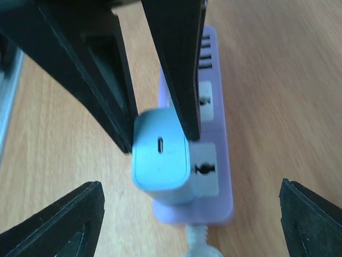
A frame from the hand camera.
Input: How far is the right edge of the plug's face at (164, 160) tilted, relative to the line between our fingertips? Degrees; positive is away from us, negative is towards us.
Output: -7
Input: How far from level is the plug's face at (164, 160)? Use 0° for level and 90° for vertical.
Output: 3 deg.
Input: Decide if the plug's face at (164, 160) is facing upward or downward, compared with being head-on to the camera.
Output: Up.
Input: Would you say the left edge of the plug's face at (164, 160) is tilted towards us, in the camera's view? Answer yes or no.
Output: No.
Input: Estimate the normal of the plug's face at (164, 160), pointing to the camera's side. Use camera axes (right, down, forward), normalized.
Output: [-0.19, -0.41, -0.89]
